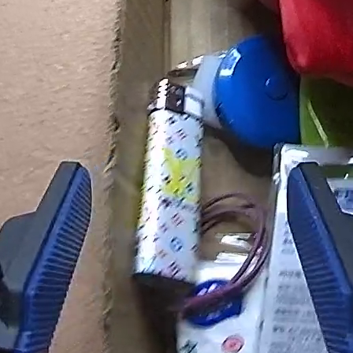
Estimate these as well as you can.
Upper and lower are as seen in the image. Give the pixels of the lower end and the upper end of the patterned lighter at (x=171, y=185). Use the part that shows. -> (x=166, y=289) and (x=176, y=79)
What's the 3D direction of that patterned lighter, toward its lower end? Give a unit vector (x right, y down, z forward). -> x=-0.04, y=0.92, z=-0.40
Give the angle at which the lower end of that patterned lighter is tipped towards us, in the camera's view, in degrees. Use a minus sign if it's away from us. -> 24
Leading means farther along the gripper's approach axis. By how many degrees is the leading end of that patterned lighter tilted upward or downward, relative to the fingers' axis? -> 36° upward
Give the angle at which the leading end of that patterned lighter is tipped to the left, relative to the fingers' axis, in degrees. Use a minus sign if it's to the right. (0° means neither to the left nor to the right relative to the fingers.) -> -2
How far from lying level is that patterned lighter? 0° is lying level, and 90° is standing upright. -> 9°
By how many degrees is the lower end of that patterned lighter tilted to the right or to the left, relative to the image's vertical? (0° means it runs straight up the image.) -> 3° to the left
